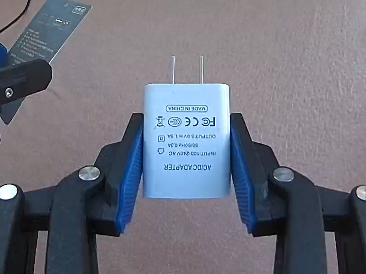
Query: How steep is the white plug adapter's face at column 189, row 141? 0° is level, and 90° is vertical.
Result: 17 degrees
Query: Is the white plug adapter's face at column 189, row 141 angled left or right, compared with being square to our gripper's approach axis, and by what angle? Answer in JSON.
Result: {"direction": "left", "degrees": 1}
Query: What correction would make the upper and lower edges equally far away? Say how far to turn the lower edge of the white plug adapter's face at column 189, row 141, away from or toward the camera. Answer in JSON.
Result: {"turn": "away", "degrees": 6}
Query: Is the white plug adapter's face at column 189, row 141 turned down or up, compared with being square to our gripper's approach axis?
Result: up
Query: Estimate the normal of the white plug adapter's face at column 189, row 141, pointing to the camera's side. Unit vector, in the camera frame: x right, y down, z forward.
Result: x=-0.01, y=-0.13, z=-0.99
